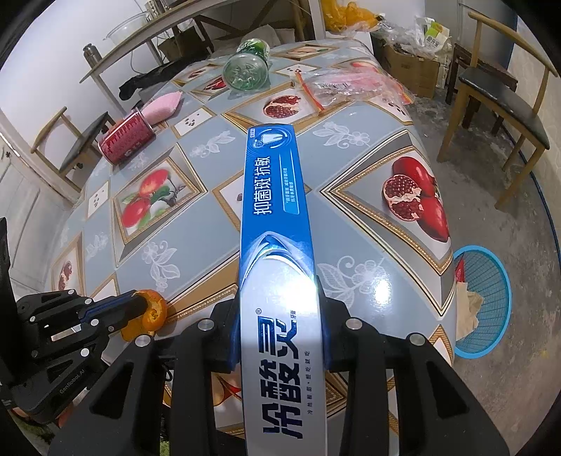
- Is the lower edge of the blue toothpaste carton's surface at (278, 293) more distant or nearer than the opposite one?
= Nearer.
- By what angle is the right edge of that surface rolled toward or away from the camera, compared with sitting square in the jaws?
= Toward by 7 degrees.
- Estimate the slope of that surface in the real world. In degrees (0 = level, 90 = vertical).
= 7 degrees.
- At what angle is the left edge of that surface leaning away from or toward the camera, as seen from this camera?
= Away by 7 degrees.
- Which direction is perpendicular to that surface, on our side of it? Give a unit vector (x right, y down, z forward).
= (-0.10, -0.50, -0.86)
